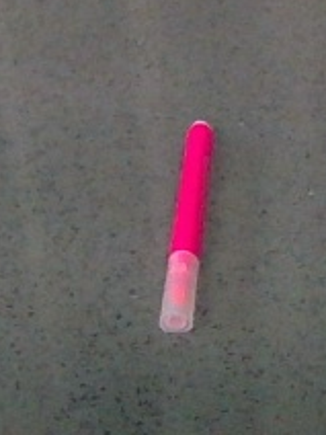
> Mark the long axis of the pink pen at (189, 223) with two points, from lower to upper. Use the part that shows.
(175, 332) and (202, 121)
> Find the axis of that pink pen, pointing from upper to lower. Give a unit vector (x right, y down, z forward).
[-0.12, 0.73, -0.67]
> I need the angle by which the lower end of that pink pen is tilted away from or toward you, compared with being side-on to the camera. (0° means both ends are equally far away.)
43 degrees toward.
